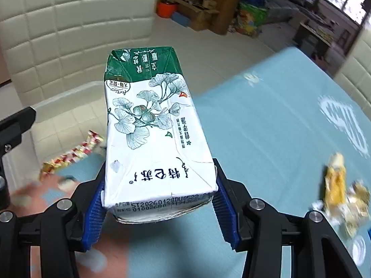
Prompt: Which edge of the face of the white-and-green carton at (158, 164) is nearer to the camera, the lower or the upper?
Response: Lower

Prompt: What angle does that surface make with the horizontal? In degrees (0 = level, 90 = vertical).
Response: 5 degrees

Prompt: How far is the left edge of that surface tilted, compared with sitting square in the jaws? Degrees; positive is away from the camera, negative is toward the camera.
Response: -5

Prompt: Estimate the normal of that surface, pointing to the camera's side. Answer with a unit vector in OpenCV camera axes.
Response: (0.18, -0.59, -0.78)

